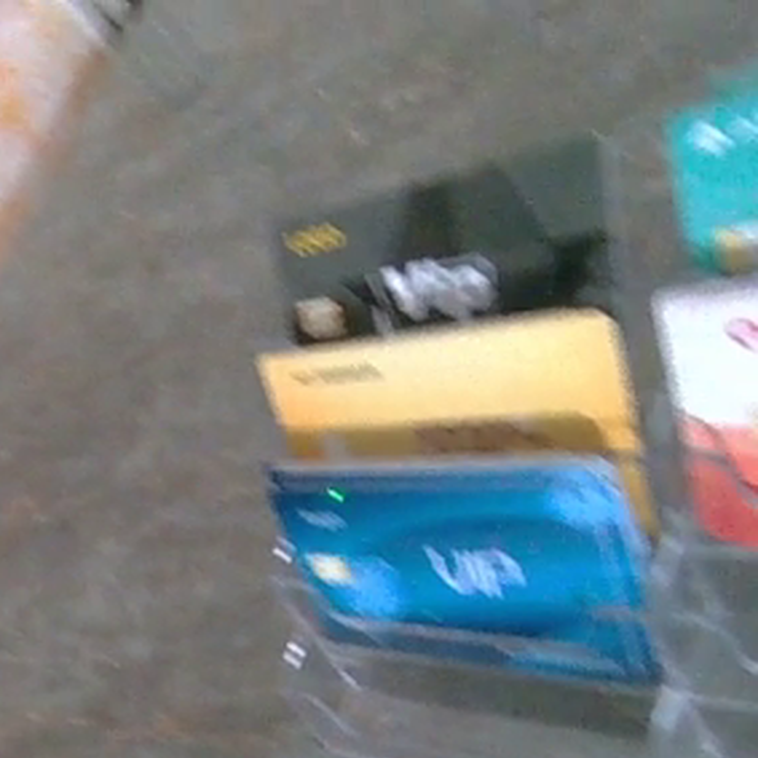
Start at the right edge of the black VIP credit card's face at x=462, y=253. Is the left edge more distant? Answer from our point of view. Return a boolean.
true

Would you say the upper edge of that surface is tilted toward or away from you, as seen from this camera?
toward me

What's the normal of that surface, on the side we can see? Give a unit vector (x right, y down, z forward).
x=-0.56, y=0.25, z=-0.79

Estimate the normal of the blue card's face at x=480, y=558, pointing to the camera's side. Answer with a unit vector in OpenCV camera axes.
x=-0.50, y=0.46, z=-0.73

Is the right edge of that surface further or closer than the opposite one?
closer

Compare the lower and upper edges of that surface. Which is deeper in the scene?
the lower edge

